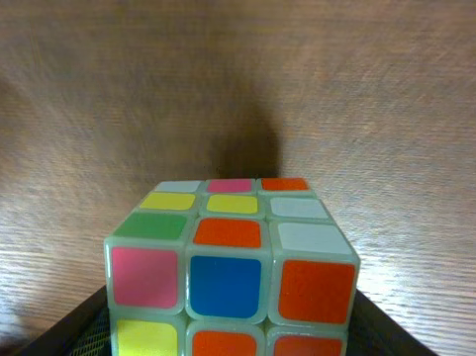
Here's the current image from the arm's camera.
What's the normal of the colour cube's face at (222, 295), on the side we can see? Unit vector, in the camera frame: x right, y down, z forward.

x=-0.02, y=0.25, z=-0.97

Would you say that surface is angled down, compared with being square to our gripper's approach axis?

no

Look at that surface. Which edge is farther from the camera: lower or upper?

the lower edge

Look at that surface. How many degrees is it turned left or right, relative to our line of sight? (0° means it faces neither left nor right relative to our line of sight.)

left by 4°

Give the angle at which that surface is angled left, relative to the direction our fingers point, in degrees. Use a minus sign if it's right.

4

